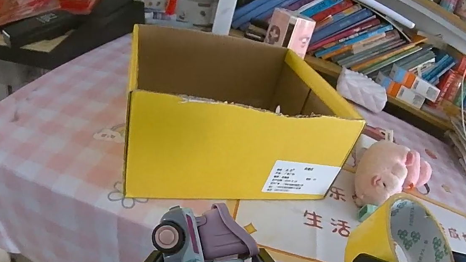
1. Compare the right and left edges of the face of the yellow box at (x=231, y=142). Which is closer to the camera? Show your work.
Normal (right, down, forward): (0.25, 0.57, -0.78)
Result: left
